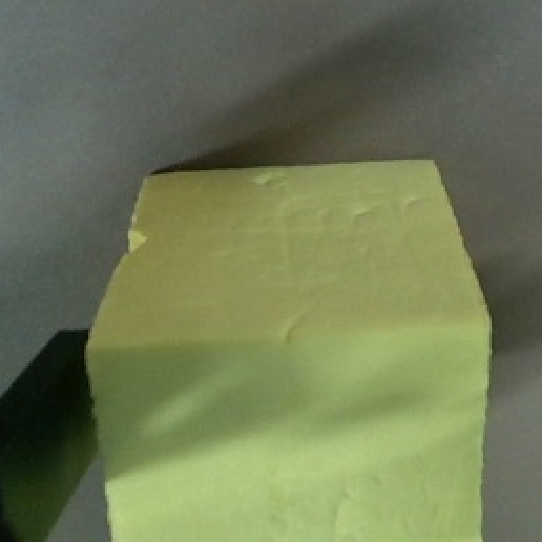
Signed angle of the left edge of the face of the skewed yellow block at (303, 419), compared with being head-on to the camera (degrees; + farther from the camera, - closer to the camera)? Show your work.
Normal (right, down, forward): [-0.08, 0.50, -0.86]
Result: 3

